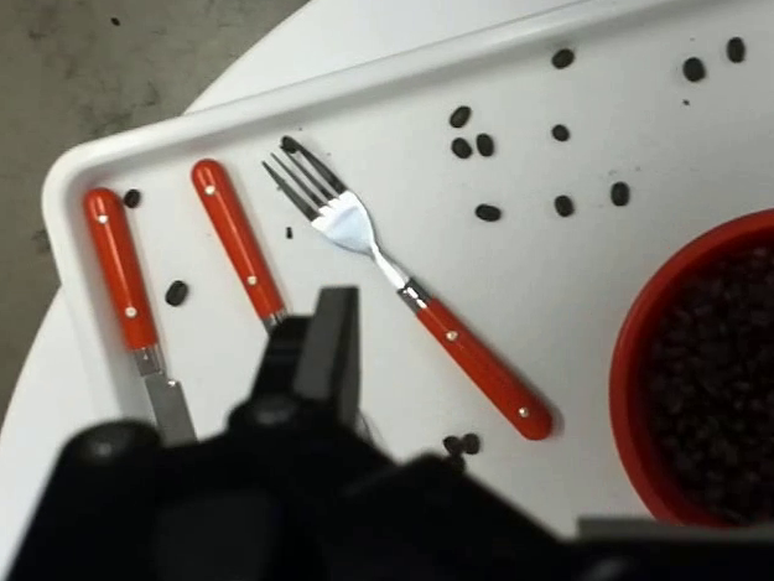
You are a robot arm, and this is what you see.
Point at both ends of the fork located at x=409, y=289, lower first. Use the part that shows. x=548, y=434 and x=272, y=147
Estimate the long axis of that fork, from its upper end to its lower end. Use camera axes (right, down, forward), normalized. x=0.69, y=0.72, z=-0.09
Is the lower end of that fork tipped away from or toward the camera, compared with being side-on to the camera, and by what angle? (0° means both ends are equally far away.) 4° toward.
